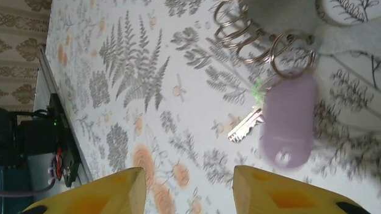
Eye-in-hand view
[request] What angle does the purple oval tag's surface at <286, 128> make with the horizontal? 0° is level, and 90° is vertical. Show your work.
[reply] Normal (right, down, forward): [-0.74, 0.05, -0.67]
Up: [-0.75, 0.04, -0.66]
Result: 1 degree.
